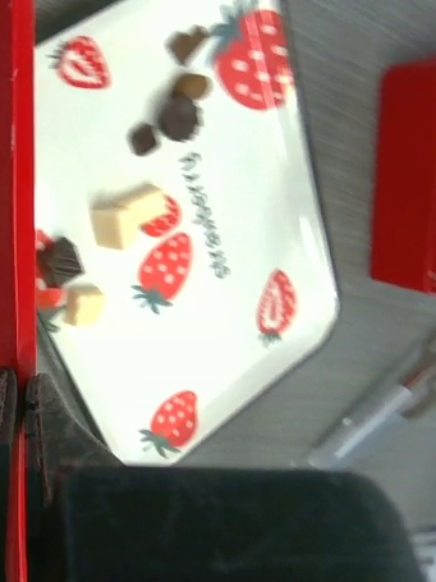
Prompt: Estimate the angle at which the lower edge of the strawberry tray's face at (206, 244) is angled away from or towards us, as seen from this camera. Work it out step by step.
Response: Normal (right, down, forward): (0.67, 0.27, -0.69)
Result: 16° away from us.

